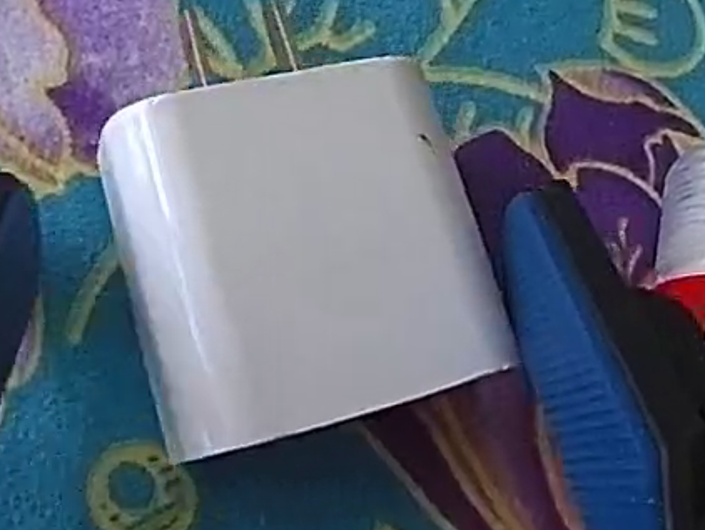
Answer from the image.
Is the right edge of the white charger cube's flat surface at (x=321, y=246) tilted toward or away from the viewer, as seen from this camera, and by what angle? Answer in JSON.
{"direction": "away", "degrees": 9}
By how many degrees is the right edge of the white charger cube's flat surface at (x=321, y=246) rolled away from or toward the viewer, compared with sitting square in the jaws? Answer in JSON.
{"direction": "away", "degrees": 5}
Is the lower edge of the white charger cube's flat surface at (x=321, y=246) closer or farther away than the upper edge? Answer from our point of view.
closer
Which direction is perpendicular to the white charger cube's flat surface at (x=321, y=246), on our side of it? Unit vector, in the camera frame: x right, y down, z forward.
[0.19, -0.21, -0.96]
